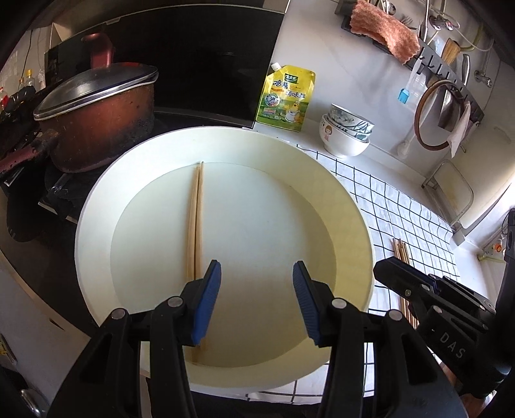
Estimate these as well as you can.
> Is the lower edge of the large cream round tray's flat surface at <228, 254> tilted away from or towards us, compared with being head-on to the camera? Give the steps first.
Normal (right, down, forward): (0.24, -0.63, -0.74)
Result: Towards.
